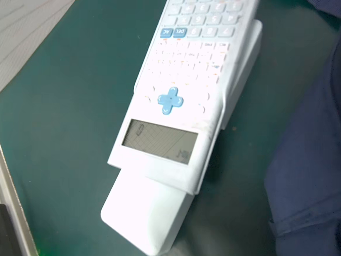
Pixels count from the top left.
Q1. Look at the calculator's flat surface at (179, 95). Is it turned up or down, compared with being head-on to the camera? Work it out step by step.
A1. Normal (right, down, forward): x=-0.35, y=-0.39, z=-0.85
Result: Up.

